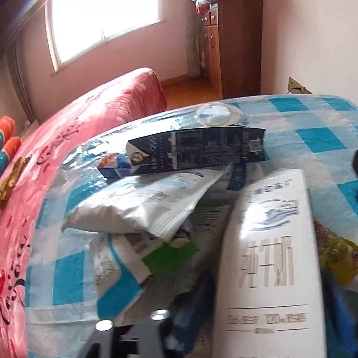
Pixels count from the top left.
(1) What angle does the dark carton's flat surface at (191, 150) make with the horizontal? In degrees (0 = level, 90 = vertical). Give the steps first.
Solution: Normal (right, down, forward): (0.06, 0.26, -0.96)
Up: (-0.26, -0.70, -0.66)
Result: 64 degrees
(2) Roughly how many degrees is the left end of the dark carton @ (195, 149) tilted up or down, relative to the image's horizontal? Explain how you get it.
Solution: Ends: left (126, 159); right (265, 145)
Result: 6 degrees down
